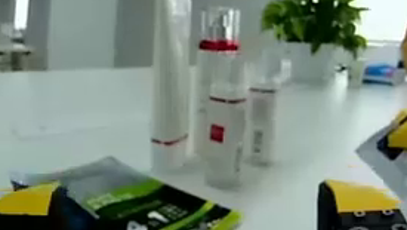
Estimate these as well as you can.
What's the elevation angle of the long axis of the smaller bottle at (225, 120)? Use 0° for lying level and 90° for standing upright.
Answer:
88°
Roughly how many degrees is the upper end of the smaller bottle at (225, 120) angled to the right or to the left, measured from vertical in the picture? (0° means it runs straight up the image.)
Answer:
5° to the right
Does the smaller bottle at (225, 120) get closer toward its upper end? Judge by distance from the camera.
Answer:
yes
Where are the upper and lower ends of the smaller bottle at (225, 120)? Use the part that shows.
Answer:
(230, 53) and (219, 187)
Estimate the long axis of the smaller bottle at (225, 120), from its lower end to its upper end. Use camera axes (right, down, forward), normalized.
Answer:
(0.06, -0.98, -0.21)
